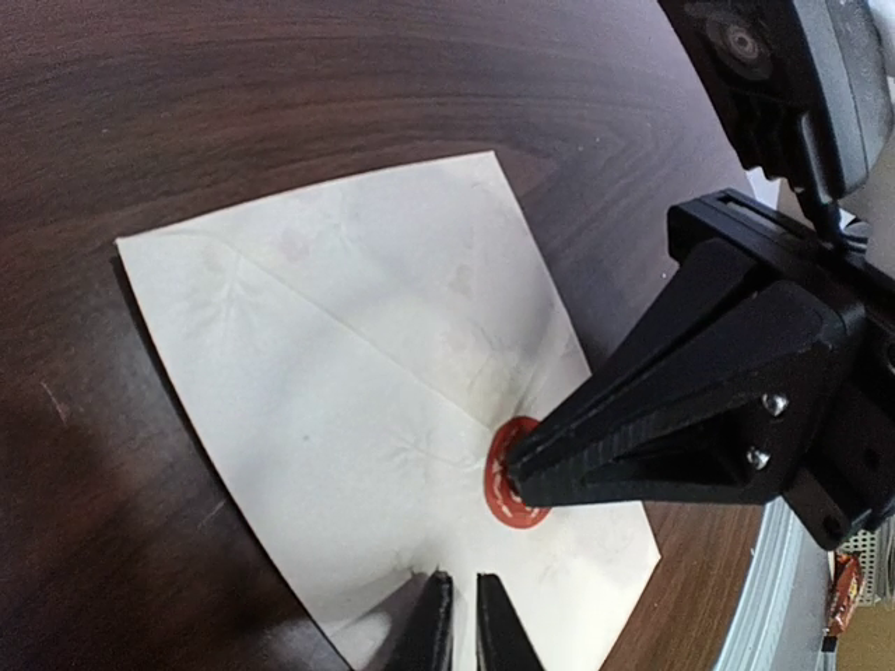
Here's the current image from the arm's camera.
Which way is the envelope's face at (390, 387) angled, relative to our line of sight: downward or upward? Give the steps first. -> Normal (right, down, forward): x=0.63, y=-0.22, z=-0.74
Result: upward
